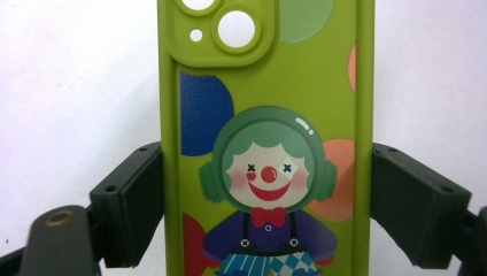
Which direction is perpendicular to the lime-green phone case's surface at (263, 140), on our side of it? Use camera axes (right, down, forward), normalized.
[-0.02, 0.07, -1.00]
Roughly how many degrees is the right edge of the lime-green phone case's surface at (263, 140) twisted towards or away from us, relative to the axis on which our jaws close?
Towards by 1°.
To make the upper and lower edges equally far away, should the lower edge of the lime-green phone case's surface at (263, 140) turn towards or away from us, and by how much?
Turn it towards us by 5°.
